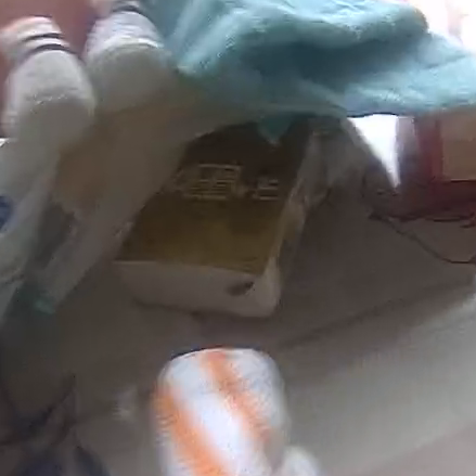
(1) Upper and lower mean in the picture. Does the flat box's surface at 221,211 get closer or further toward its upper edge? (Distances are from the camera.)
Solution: further
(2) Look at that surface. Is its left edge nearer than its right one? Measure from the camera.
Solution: no
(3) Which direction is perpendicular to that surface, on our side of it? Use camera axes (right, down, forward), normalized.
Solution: [-0.16, -0.57, -0.81]
